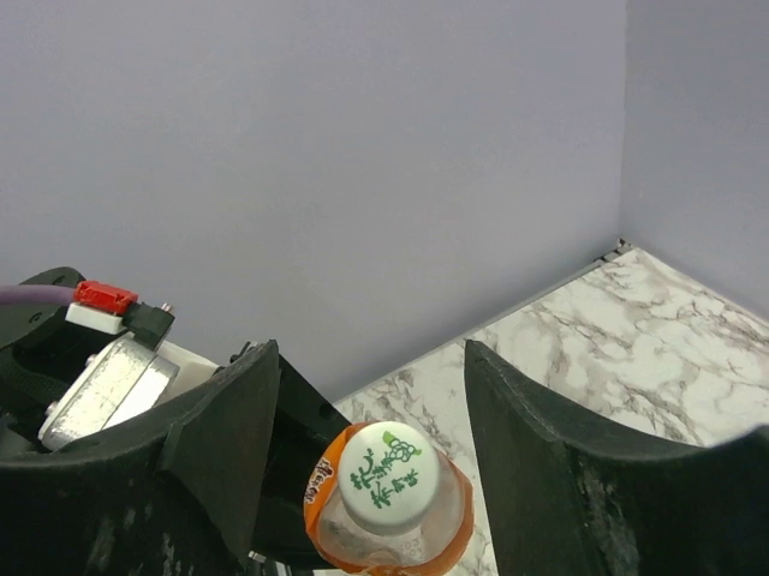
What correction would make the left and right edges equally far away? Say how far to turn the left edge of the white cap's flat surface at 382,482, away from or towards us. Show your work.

Normal (right, down, forward): (-0.12, -0.35, -0.93)
Result: turn it towards us by 7°

